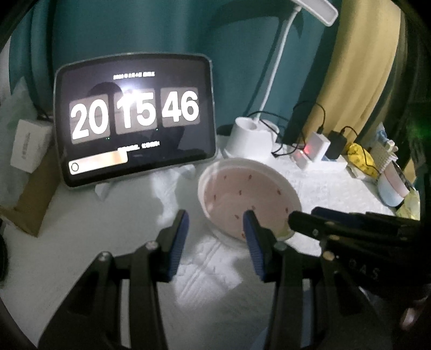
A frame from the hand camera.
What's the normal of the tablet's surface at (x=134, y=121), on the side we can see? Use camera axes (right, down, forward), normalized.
(0.52, 0.22, -0.83)
